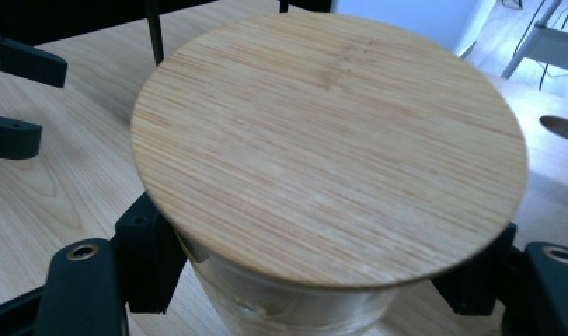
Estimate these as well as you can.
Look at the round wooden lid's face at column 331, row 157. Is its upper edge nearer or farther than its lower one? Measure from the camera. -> farther
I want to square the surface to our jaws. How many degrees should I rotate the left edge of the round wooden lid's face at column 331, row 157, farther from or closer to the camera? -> turn it 1° closer to the camera
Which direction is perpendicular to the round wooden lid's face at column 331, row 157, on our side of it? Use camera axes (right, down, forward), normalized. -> (0.03, -0.60, -0.80)
